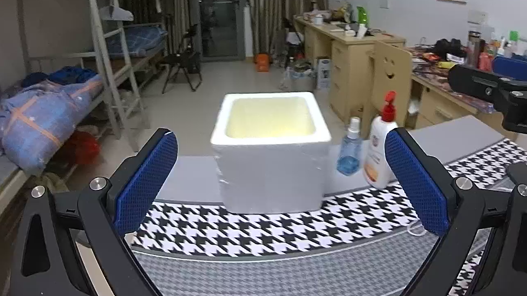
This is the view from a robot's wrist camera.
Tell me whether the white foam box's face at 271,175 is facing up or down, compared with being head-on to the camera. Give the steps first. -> Normal (right, down, forward): (-0.01, 0.59, -0.81)
Result: Down
